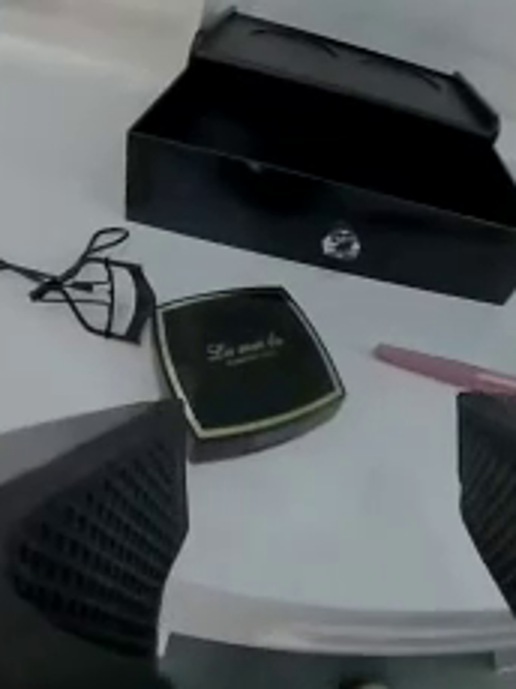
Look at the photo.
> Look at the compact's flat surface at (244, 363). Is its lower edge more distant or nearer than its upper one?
nearer
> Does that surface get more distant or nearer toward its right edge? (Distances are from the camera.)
more distant
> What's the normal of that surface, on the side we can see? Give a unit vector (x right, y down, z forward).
[0.19, -0.58, -0.79]
